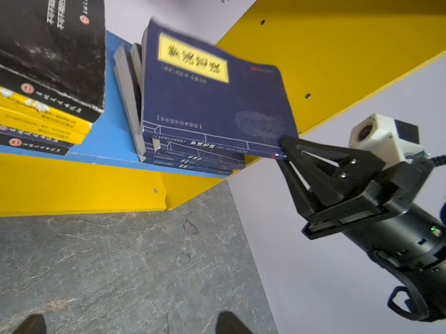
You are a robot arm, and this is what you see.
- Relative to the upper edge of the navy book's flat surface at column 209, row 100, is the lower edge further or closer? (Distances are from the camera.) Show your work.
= Normal (right, down, forward): x=0.65, y=-0.35, z=-0.67
Result: closer
